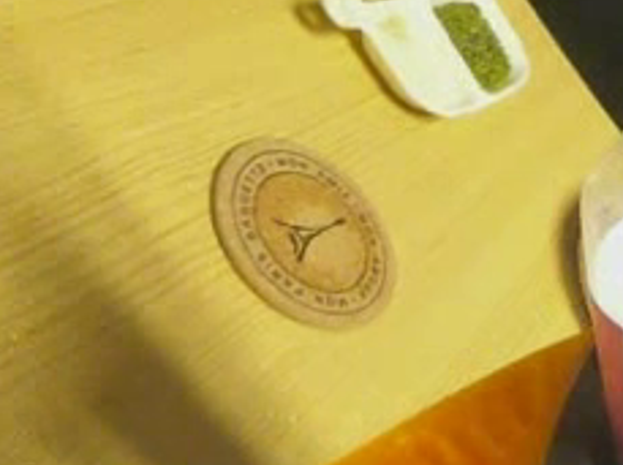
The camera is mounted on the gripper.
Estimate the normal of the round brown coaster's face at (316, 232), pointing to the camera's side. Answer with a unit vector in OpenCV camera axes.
(0.55, -0.39, -0.74)
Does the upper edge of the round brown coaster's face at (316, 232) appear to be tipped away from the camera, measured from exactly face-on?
yes
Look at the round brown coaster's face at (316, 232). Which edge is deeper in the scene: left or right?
right
